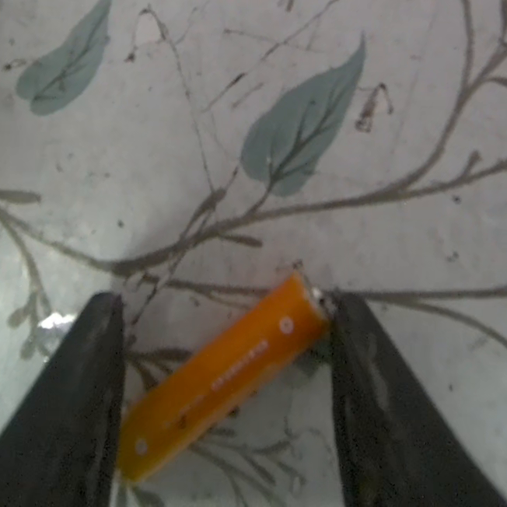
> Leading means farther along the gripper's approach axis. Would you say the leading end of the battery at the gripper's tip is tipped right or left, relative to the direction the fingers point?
Right
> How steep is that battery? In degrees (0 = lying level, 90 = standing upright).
1°
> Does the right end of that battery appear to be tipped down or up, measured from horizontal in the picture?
Up
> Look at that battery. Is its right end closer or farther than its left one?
Closer
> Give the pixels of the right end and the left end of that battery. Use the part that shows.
(318,297) and (115,461)
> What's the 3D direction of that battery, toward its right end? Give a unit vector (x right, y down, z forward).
(0.81, -0.57, -0.17)
